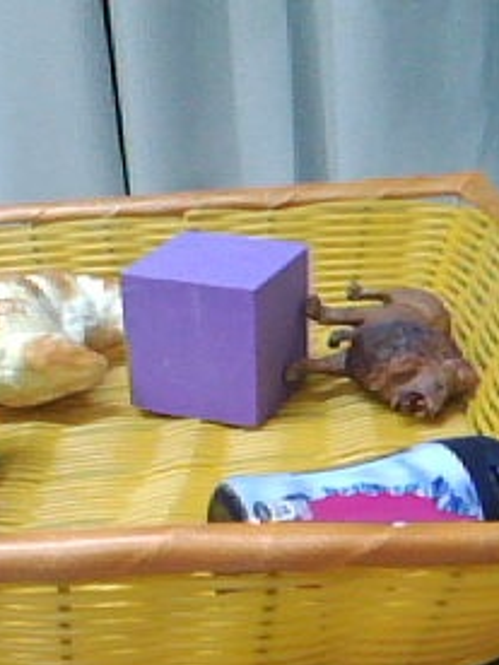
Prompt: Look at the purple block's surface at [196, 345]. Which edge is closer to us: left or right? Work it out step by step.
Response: Normal (right, down, forward): x=-0.41, y=0.35, z=-0.84
Result: The right edge.

